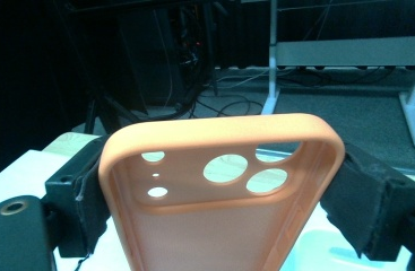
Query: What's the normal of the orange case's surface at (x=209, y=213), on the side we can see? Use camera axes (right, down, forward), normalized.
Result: x=0.13, y=0.54, z=-0.83
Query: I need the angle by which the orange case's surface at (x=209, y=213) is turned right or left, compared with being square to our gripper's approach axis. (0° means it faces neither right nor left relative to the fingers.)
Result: 4 deg right
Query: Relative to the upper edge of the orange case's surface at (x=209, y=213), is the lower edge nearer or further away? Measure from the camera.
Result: further away
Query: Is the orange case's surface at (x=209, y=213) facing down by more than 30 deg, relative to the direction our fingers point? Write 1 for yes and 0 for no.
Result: 0
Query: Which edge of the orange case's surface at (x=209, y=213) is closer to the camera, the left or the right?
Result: left
